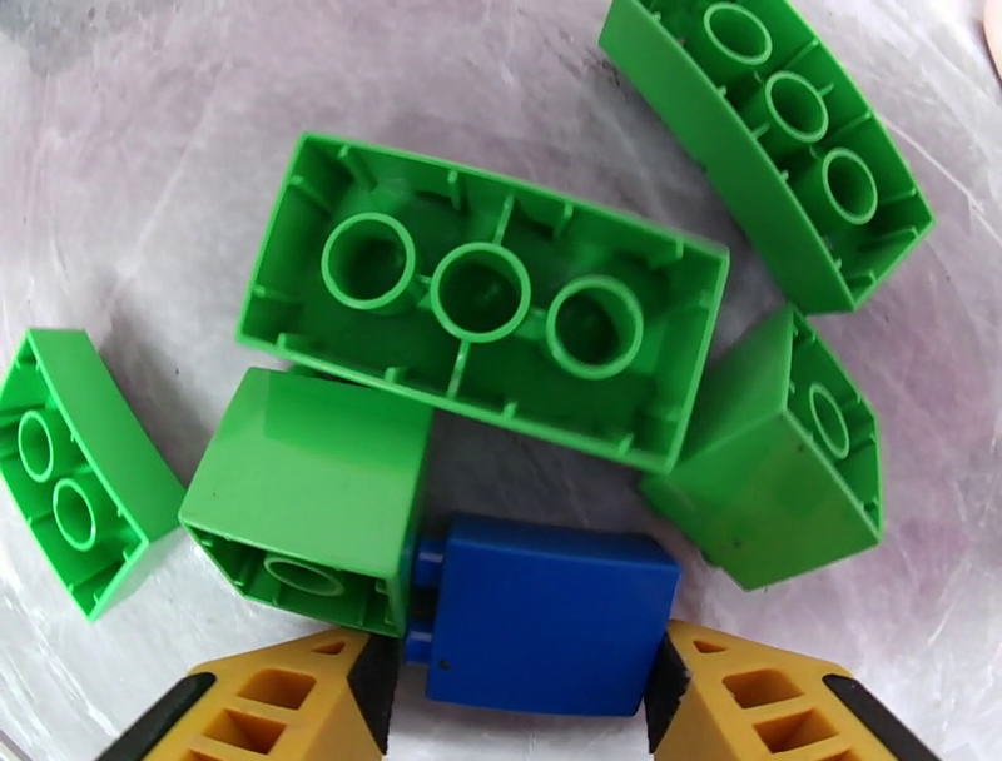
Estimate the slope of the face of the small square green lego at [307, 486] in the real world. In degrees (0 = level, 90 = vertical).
46°

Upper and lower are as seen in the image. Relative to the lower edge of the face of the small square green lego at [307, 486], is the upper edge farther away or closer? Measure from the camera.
farther away

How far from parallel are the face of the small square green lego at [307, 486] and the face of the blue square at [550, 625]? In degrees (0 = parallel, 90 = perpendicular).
45°

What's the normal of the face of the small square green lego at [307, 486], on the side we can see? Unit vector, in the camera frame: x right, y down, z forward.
[0.12, -0.67, -0.73]

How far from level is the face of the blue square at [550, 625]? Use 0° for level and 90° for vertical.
1°

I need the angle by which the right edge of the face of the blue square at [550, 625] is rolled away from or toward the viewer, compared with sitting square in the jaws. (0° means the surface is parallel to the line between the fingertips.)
4° away

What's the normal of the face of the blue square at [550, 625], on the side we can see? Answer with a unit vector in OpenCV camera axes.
[0.04, 0.04, -1.00]

